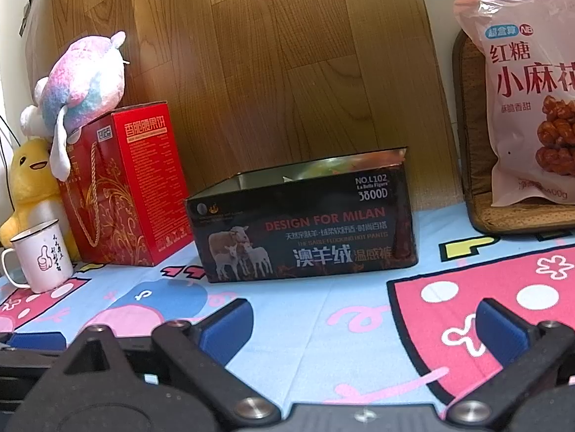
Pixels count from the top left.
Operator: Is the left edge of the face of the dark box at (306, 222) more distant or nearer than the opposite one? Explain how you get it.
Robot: Normal (right, down, forward): (-0.32, 0.31, -0.90)
Result: More distant.
